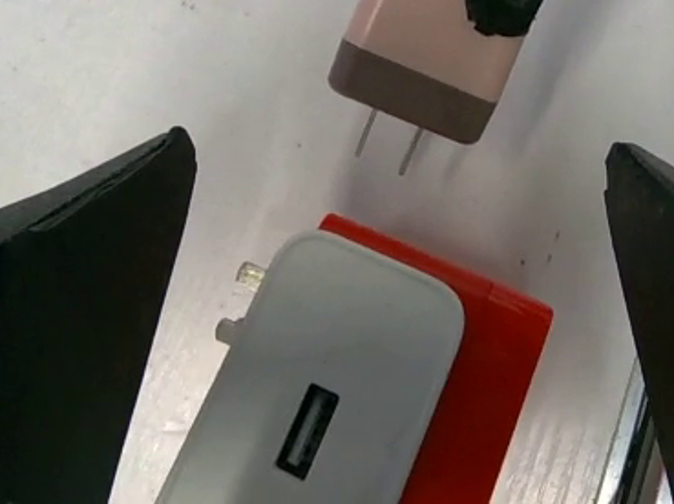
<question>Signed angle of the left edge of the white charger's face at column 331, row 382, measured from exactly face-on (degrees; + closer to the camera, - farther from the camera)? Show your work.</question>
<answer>Normal (right, down, forward): (-0.10, -0.05, -0.99)
Result: -6</answer>
